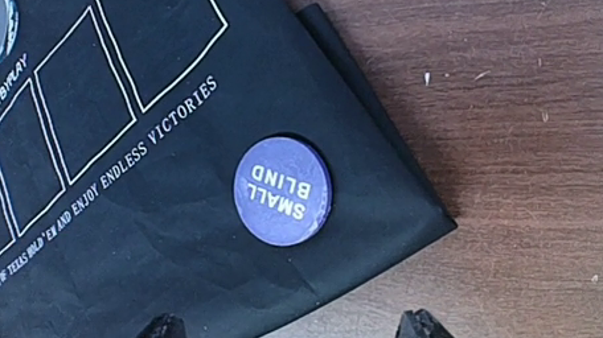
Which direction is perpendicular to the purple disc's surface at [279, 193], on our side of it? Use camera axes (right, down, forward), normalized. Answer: (-0.50, 0.02, -0.87)
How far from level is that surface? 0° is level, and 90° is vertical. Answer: 9°
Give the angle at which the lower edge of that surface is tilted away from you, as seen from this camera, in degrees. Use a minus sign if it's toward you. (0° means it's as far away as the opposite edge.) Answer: 5
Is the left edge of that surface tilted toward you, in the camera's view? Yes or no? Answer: no
